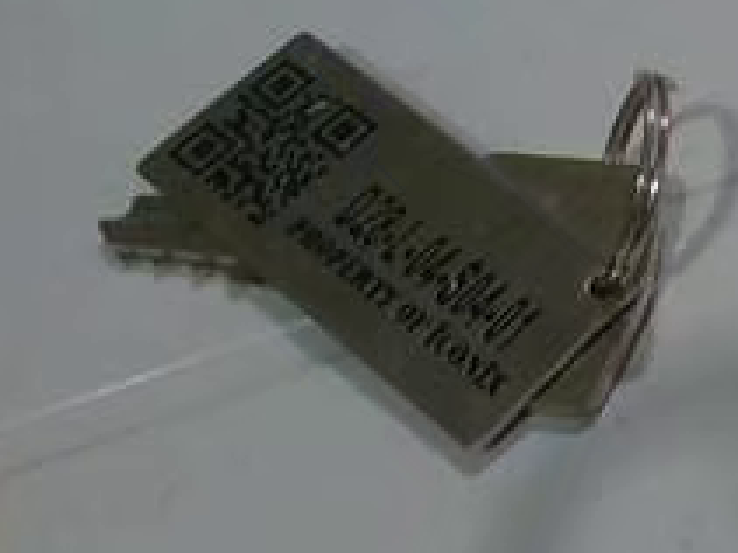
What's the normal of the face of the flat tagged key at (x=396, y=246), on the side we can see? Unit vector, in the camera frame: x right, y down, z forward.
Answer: [-0.38, -0.53, -0.76]
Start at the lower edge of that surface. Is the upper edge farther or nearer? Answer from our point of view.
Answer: Farther
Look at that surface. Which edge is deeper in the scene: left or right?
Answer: Left
